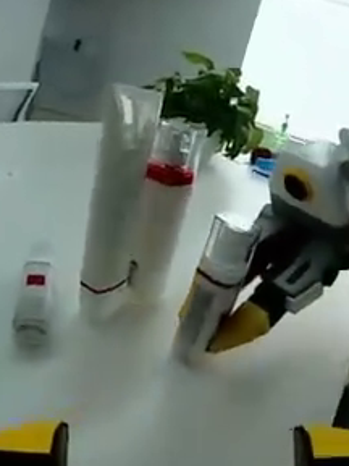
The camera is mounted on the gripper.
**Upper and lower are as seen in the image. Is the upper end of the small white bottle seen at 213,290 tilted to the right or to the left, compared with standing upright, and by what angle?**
Right by 1°.

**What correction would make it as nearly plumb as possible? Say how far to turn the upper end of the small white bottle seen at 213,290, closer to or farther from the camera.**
0°.

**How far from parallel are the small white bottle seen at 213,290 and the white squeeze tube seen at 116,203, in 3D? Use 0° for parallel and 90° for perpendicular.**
4°.

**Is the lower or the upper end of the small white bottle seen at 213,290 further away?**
Lower.

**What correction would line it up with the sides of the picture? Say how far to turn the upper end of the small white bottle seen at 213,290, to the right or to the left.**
Turn it left by 22°.

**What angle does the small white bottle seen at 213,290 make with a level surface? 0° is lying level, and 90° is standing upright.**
89°.

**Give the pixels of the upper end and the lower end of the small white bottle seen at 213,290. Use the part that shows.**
241,218 and 184,361

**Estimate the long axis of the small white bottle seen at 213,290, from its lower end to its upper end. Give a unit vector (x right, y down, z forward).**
(0.27, -0.88, -0.38)

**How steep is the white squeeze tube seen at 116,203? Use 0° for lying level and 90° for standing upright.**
88°.

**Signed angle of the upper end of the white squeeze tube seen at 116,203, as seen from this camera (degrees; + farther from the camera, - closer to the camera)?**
-21

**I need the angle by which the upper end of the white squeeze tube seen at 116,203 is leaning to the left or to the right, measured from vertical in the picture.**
Right by 9°.

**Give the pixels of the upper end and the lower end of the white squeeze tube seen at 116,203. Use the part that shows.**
138,87 and 100,320

